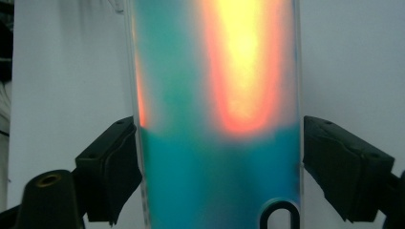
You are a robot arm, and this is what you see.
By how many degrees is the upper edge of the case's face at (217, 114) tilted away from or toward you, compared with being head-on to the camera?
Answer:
Toward me by 4 degrees.
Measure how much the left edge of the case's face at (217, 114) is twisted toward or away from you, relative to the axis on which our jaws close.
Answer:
Toward me by 3 degrees.
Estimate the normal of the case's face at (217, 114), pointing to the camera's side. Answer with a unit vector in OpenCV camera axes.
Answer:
x=0.06, y=0.06, z=-1.00
